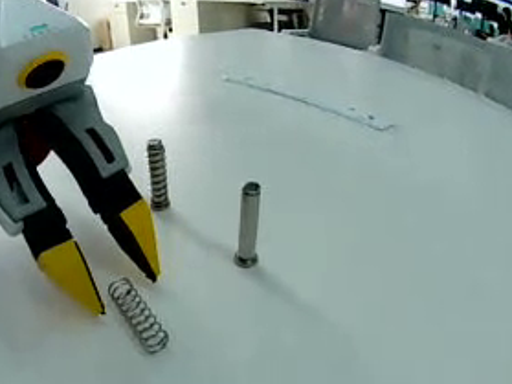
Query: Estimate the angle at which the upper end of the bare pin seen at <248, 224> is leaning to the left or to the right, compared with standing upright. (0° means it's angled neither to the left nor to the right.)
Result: 0 deg.
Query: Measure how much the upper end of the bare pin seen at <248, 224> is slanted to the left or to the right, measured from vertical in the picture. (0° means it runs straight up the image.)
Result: 5 deg to the right.
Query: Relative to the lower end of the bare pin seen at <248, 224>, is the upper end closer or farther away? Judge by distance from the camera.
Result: Closer.
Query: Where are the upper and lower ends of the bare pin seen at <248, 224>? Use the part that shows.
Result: <251, 182> and <244, 267>
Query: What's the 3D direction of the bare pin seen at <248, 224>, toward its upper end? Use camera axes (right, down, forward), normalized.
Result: (0.08, -0.86, -0.51)
